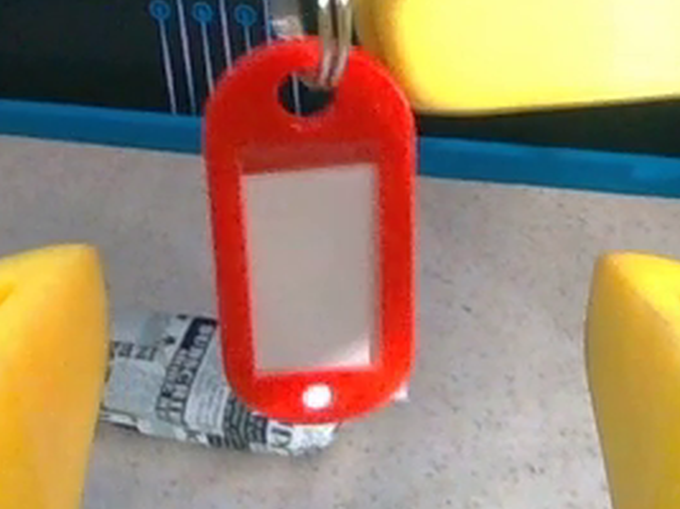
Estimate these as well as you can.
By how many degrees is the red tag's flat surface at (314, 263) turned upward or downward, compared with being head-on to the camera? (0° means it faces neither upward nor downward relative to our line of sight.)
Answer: down by 30 degrees
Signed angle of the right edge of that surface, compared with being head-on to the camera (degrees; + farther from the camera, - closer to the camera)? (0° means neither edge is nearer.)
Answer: 3
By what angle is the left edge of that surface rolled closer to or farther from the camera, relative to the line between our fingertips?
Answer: closer by 5 degrees
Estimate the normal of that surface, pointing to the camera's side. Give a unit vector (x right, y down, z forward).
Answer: [0.07, 0.49, -0.87]
